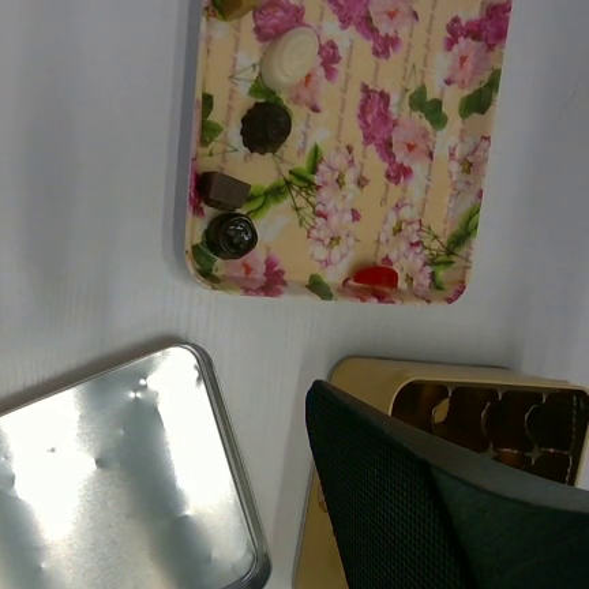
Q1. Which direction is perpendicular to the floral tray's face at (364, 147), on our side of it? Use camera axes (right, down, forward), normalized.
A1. [0.55, 0.10, -0.83]

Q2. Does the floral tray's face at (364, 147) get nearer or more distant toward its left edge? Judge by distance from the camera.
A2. Nearer.

